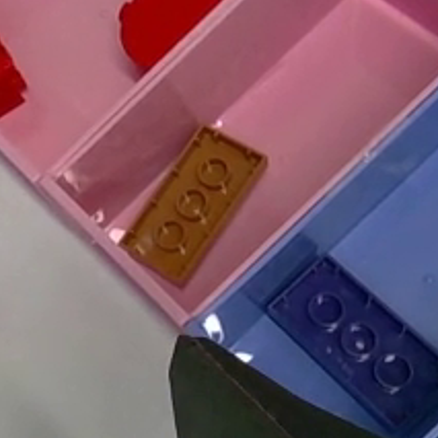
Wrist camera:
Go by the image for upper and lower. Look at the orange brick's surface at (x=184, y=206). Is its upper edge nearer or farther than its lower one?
farther
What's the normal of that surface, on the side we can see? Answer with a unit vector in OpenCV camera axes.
x=-0.08, y=-0.29, z=-0.95
